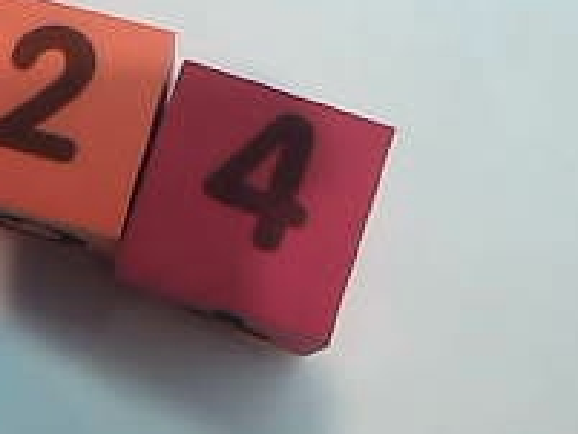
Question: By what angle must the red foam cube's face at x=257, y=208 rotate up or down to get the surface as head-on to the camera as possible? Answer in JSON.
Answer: {"turn": "down", "degrees": 9}

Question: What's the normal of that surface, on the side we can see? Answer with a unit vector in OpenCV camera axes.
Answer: [0.11, -0.14, -0.98]

